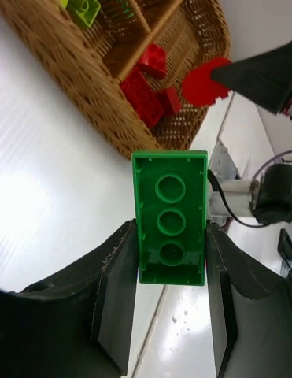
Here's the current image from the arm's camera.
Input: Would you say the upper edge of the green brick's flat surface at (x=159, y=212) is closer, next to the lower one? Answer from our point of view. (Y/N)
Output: Y
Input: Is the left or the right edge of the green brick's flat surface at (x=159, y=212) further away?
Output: left
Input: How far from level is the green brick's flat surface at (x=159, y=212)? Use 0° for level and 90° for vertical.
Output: 62°
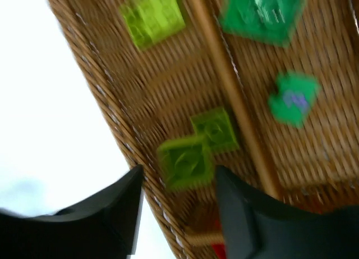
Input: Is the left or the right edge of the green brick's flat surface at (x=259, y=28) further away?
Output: left
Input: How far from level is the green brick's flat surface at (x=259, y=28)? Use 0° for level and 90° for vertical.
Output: 8°
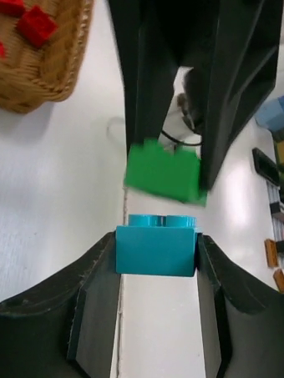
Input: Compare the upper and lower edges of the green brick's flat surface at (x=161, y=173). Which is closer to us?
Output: lower
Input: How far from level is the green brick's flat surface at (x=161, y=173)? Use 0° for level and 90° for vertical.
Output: 65°
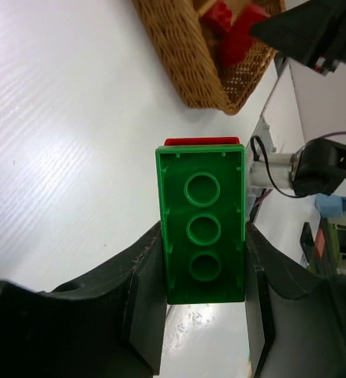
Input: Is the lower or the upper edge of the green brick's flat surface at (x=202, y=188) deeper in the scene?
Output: lower
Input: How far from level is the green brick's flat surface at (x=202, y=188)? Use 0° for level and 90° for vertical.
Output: 58°
